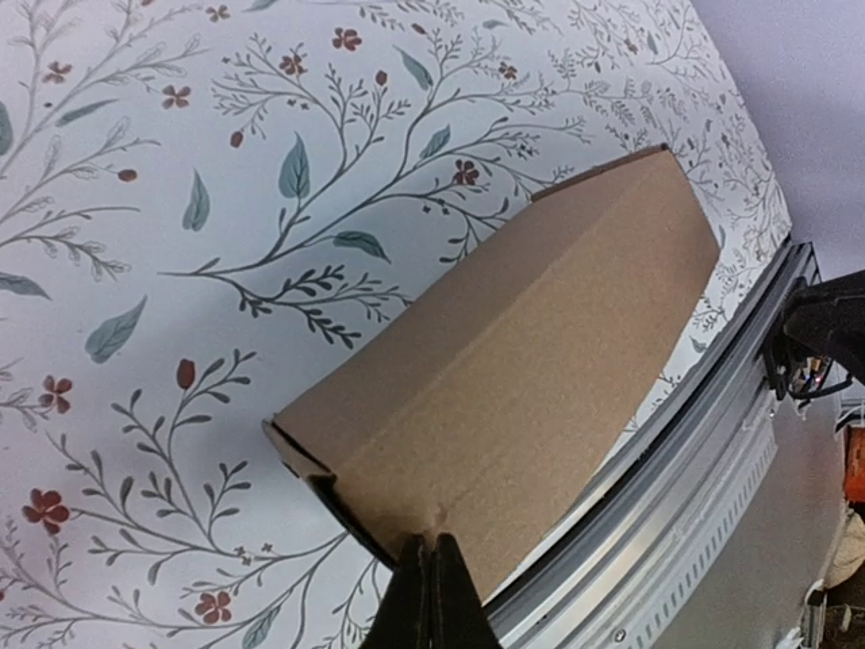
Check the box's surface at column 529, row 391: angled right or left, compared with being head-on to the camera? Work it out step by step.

Normal (right, down, forward): [0.41, -0.16, -0.90]
Result: right

